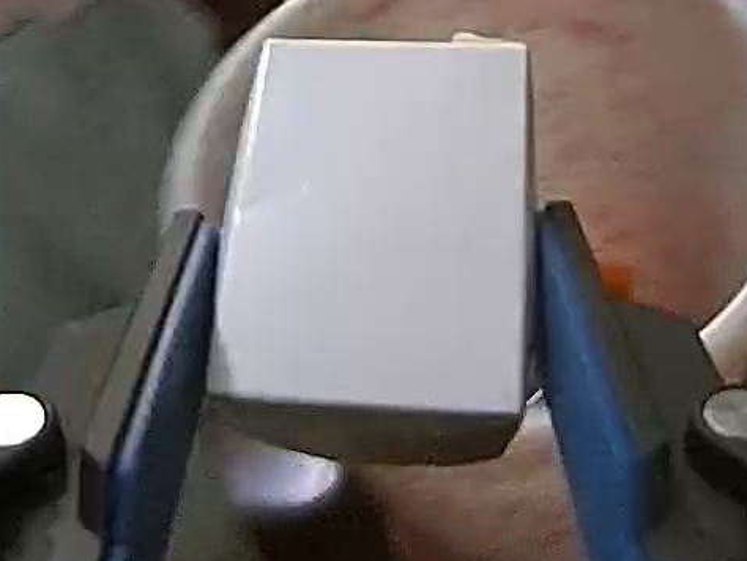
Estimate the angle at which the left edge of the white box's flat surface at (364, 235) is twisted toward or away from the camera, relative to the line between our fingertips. away by 2 deg
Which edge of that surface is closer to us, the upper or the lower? lower
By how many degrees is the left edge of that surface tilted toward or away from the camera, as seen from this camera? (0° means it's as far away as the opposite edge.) away by 3 deg
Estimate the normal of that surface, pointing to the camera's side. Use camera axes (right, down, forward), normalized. x=-0.04, y=-0.37, z=-0.93
